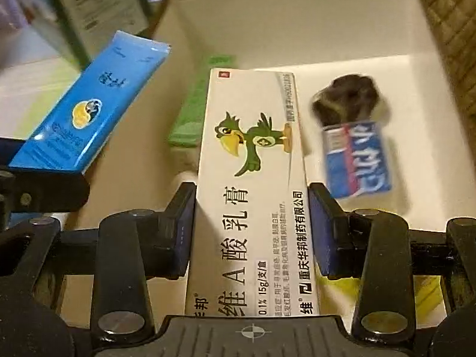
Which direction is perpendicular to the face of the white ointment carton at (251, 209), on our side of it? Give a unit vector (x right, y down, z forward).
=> (-0.07, -0.47, -0.88)
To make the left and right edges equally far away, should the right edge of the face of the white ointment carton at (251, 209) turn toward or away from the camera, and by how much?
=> Turn it away from the camera by 3°
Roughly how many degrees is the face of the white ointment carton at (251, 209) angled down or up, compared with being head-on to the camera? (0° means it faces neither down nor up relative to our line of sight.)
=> Up by 24°
